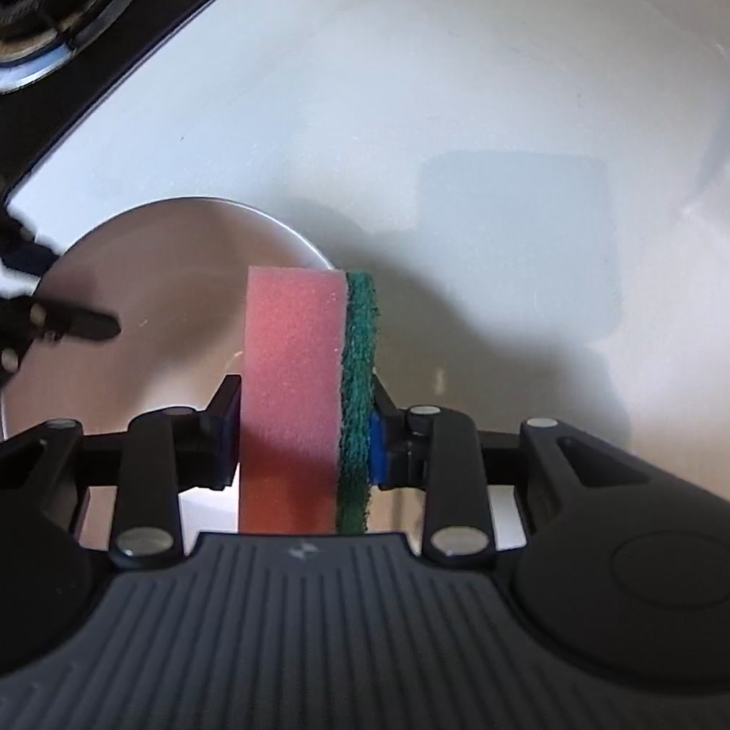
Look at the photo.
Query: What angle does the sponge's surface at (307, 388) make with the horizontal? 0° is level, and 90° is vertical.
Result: 13°
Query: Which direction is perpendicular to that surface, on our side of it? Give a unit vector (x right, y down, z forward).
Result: [0.08, -0.04, -1.00]
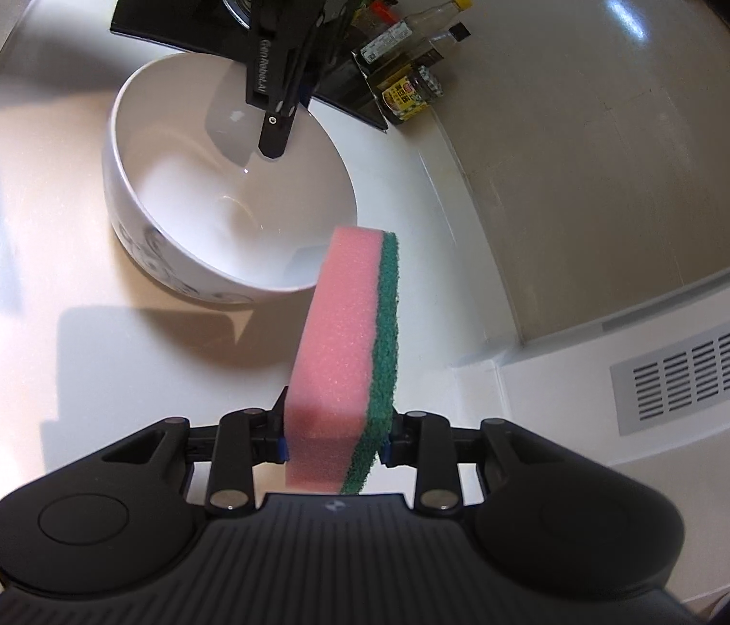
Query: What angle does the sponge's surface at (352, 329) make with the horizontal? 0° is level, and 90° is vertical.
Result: 45°
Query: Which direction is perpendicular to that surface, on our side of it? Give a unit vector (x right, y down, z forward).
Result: [0.12, -0.70, -0.71]
